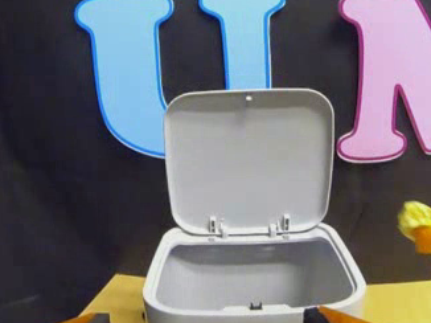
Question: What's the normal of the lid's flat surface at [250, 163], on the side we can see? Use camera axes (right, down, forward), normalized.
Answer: x=-0.01, y=0.36, z=-0.93

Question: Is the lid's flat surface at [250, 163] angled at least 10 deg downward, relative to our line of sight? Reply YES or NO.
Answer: YES

